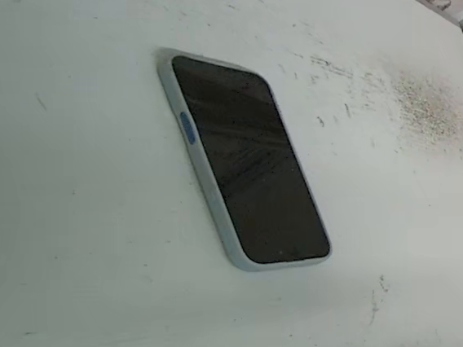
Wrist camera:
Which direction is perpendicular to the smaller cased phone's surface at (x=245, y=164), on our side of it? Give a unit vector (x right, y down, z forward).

(0.56, -0.43, -0.71)

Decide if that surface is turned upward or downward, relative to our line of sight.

up

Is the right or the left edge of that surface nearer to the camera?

left

